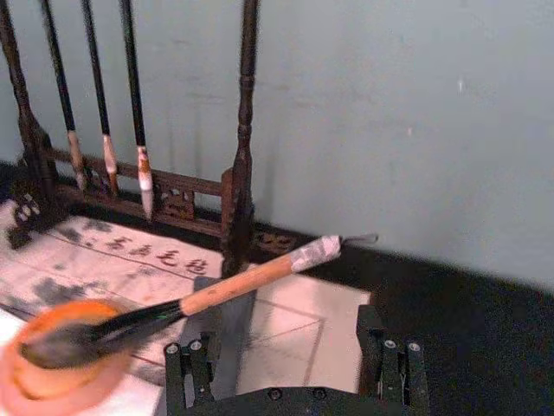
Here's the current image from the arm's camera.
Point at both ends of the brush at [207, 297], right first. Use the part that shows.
[350, 239] and [24, 371]
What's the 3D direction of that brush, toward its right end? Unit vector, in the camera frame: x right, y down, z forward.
[0.91, -0.39, -0.12]
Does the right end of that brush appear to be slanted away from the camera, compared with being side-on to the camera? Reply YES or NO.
NO
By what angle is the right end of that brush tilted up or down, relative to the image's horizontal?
Up by 22°
